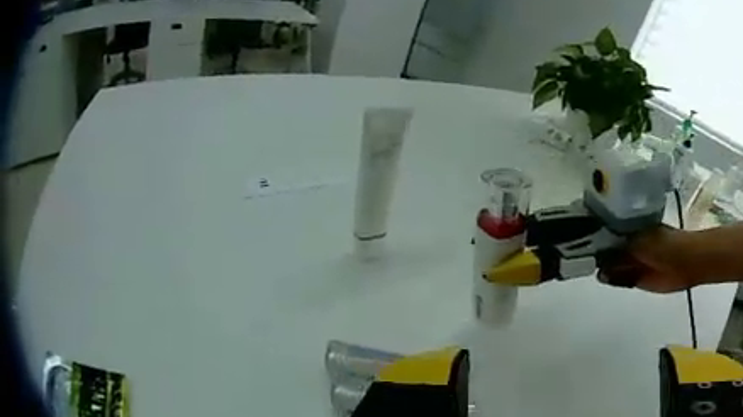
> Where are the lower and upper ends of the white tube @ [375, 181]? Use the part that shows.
[367, 258] and [389, 104]
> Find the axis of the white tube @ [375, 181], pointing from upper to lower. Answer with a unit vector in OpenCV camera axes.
[-0.11, 0.84, 0.53]
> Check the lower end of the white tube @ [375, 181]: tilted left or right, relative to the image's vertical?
Left
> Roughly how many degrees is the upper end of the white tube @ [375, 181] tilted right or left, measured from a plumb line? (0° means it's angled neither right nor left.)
0°
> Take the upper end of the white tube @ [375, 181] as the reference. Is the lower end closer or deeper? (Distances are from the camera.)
Deeper
